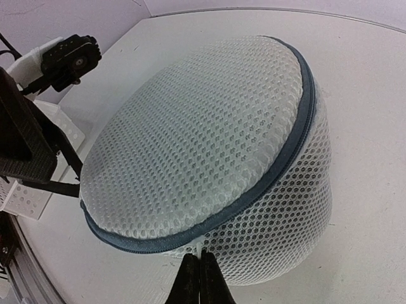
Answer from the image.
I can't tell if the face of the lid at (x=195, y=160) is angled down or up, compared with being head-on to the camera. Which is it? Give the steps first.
Normal (right, down, forward): x=-0.45, y=-0.50, z=-0.74
Result: up
